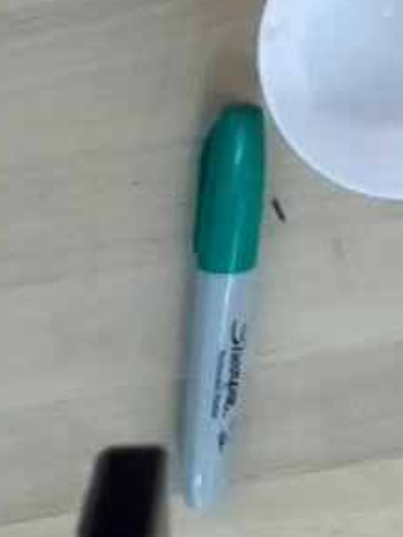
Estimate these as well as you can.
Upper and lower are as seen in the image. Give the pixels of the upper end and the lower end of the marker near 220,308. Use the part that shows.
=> 241,105 and 200,508
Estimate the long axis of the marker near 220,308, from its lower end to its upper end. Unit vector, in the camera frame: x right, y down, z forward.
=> [0.09, -0.95, -0.31]
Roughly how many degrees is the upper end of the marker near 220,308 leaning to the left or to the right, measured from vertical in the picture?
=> To the right by 6 degrees.
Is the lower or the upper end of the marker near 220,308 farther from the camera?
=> The lower end.
